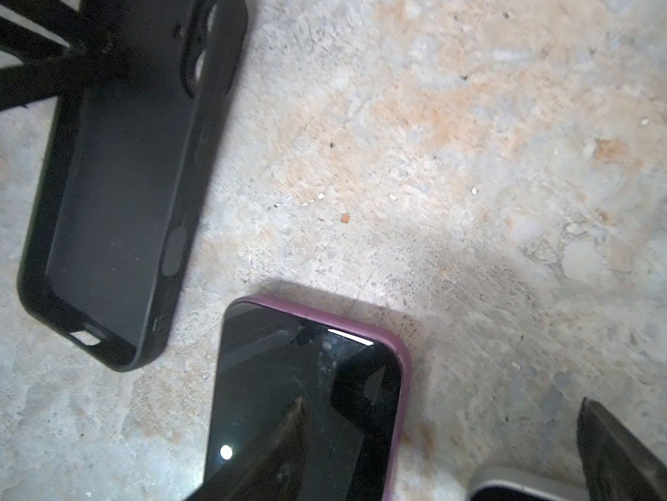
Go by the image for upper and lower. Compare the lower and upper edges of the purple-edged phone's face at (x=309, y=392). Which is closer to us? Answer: Upper
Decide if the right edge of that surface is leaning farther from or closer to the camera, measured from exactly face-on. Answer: Closer
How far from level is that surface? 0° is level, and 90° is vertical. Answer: 3°
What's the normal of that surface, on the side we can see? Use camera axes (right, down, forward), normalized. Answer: x=-0.54, y=0.09, z=-0.84
